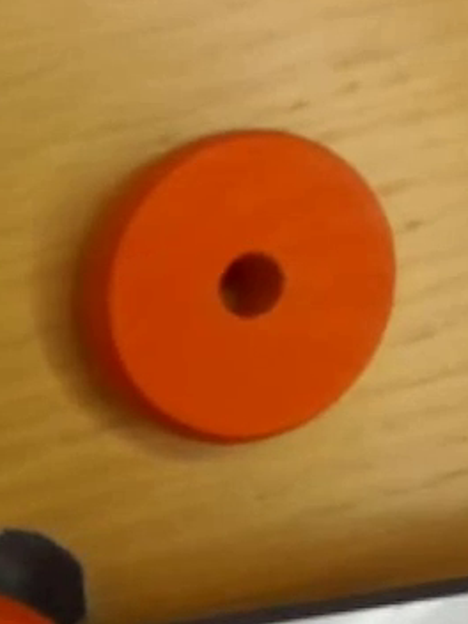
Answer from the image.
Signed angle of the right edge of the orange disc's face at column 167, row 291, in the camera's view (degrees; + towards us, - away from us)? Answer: -21
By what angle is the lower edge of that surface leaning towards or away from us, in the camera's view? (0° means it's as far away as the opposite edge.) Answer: towards us by 1°
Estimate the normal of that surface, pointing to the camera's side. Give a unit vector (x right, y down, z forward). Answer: [0.40, 0.00, -0.92]
